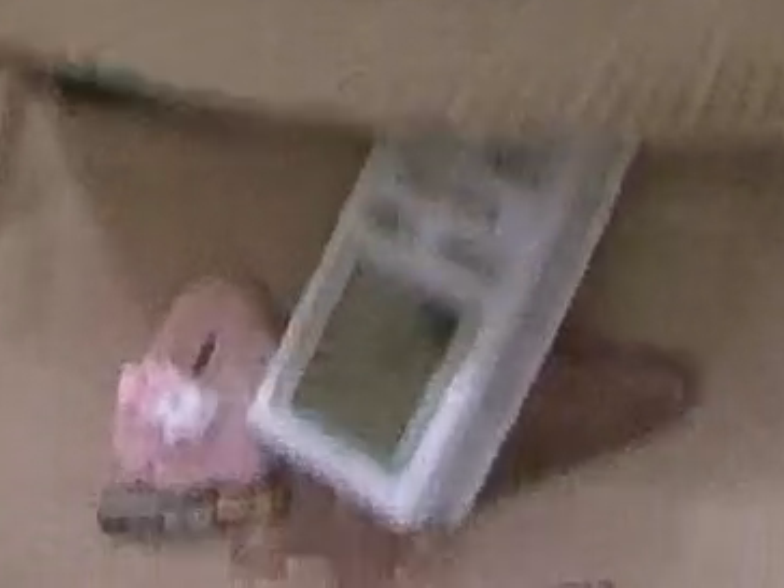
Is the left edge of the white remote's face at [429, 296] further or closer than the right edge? further
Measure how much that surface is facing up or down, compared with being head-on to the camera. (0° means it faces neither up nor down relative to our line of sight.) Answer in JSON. {"direction": "up", "degrees": 3}
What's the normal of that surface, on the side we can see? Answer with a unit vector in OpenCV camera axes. (-0.51, -0.06, -0.86)
